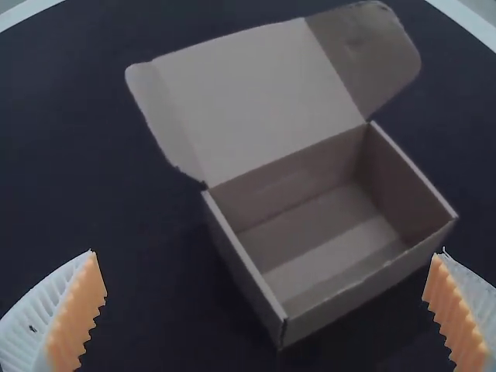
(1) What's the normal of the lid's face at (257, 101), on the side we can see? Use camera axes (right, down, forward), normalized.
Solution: [0.22, -0.22, -0.95]
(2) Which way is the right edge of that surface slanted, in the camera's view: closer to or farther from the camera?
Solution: Farther.
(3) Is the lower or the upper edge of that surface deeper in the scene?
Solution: Upper.
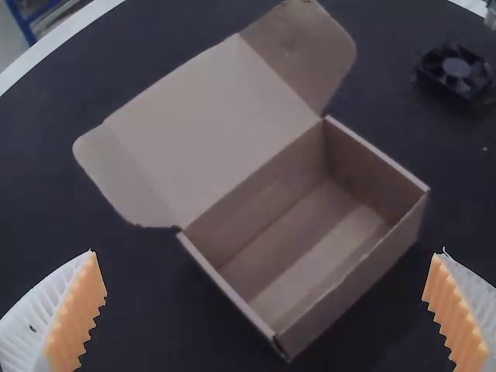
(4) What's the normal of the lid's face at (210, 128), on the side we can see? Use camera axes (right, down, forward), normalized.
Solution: [0.10, -0.27, -0.96]
